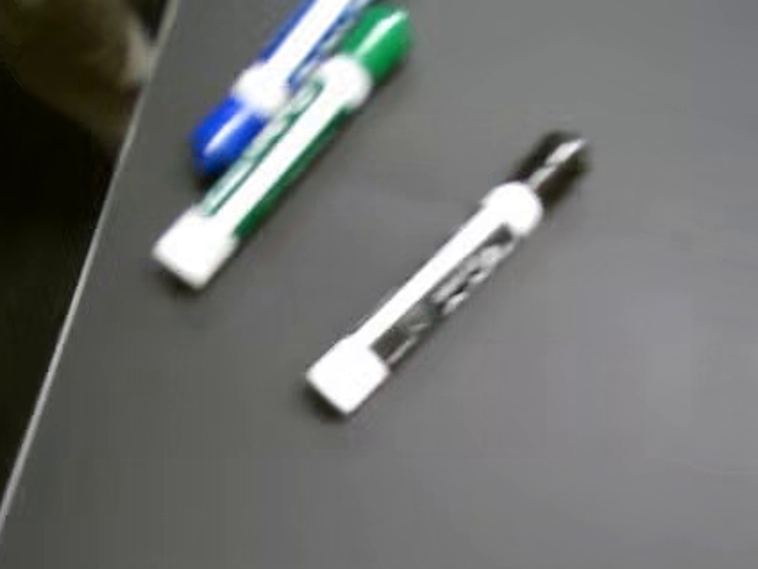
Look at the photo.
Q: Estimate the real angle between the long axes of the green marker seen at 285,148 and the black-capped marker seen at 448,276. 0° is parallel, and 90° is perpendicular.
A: 5 degrees.
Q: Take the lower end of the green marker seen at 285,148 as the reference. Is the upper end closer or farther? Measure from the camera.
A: Farther.
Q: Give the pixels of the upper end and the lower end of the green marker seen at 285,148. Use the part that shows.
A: 405,12 and 174,275
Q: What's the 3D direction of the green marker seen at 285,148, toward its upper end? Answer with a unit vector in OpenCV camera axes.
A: (0.64, -0.74, 0.20)
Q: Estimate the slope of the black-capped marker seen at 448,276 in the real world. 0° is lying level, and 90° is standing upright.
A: 2 degrees.
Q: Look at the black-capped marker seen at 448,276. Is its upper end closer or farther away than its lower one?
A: Farther away.
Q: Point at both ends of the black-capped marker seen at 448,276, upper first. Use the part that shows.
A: 583,138 and 326,400
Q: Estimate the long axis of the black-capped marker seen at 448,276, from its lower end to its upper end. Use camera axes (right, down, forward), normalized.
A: (0.70, -0.69, 0.19)
